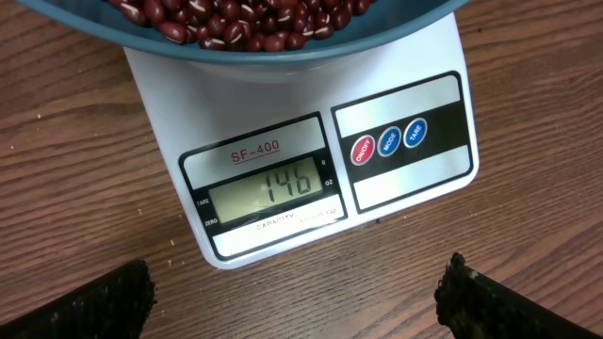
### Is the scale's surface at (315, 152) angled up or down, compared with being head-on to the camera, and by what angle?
down by 8°

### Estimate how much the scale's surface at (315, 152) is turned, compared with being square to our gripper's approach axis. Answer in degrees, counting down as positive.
-15

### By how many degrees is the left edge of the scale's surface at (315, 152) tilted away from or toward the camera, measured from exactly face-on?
toward by 12°

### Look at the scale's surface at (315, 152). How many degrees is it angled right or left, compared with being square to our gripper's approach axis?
right by 10°

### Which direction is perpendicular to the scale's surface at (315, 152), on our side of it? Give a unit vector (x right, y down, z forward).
(0.17, 0.19, -0.97)

